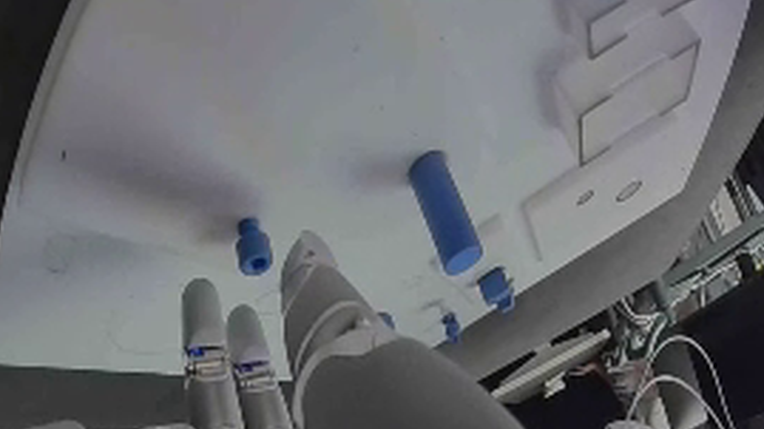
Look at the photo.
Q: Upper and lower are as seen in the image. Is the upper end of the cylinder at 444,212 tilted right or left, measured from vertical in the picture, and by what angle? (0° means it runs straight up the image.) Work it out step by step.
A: Ends: upper 420,157; lower 467,268
Result: left by 23 degrees
